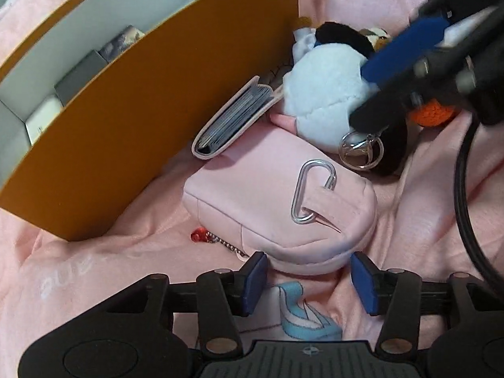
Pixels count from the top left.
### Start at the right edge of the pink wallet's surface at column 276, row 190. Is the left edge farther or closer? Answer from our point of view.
farther

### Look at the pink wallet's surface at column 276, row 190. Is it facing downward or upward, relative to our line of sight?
up

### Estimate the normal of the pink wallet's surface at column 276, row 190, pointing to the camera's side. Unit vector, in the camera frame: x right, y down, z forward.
[-0.28, -0.60, -0.75]

